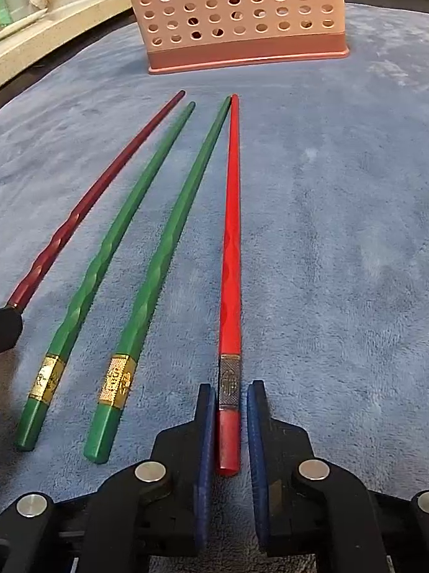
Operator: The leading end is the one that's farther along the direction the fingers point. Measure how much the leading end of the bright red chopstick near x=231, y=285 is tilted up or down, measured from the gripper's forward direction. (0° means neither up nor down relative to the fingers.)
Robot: 40° up.
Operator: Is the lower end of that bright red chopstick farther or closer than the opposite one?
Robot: Closer.
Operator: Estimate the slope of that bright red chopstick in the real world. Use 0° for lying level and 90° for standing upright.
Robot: 1°.
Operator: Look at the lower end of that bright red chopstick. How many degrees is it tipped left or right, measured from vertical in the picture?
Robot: 1° left.
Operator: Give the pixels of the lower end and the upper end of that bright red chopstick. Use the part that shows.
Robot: x=228, y=476 and x=235, y=94
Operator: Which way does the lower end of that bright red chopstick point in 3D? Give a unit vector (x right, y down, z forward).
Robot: x=-0.04, y=0.79, z=-0.61
